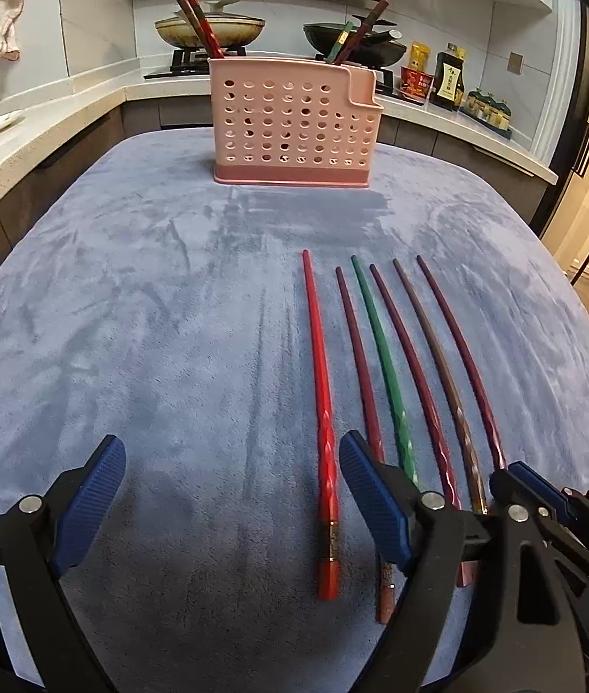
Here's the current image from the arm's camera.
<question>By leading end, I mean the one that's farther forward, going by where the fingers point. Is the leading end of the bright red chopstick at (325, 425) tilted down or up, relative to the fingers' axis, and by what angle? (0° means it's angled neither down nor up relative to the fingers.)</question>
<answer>38° up.</answer>
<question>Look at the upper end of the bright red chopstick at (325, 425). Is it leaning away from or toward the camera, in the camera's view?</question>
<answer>Away.</answer>
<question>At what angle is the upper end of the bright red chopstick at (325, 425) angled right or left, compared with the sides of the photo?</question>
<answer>4° left.</answer>
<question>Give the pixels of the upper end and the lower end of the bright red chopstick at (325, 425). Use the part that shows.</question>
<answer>(305, 250) and (327, 600)</answer>
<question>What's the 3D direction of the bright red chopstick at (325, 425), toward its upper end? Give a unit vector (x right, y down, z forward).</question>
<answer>[-0.05, -0.80, 0.60]</answer>
